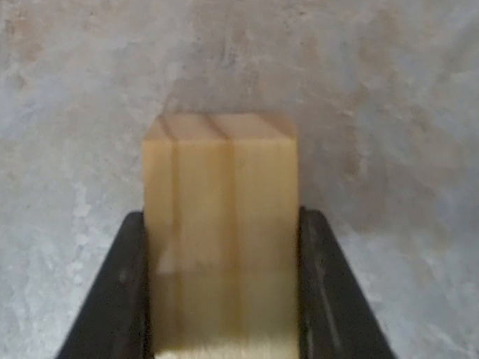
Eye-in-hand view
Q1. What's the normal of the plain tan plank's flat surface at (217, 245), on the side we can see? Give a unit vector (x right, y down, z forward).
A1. x=0.01, y=0.32, z=-0.95

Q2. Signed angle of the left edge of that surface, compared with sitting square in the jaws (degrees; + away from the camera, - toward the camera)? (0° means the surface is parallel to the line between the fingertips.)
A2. 1

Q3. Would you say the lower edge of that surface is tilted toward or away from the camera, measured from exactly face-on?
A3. Away

